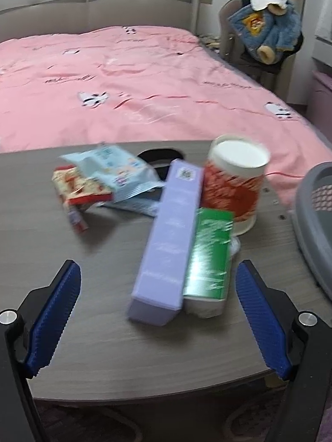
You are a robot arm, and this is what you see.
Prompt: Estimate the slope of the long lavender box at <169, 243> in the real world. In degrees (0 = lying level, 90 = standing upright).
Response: 0 deg

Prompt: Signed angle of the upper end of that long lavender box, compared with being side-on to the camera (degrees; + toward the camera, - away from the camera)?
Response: -41

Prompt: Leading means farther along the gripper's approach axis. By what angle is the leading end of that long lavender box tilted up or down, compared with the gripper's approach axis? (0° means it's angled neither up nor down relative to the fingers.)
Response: 30 deg up

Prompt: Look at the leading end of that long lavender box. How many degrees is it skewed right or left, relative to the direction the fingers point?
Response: 14 deg right

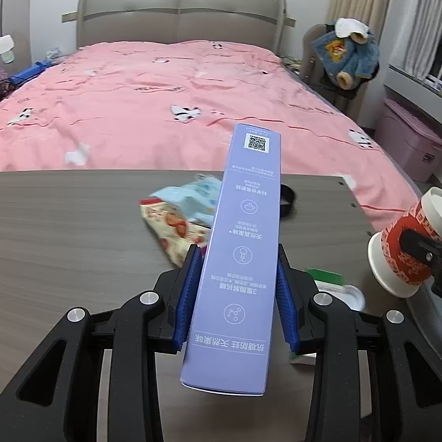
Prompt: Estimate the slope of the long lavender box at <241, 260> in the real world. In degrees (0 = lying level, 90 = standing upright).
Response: 8 deg

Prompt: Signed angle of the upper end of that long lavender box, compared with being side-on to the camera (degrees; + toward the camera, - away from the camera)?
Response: -36

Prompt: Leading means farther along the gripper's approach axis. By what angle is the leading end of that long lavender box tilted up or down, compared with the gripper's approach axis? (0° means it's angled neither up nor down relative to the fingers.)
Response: 35 deg up

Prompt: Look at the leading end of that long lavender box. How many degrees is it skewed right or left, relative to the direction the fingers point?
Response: 10 deg right

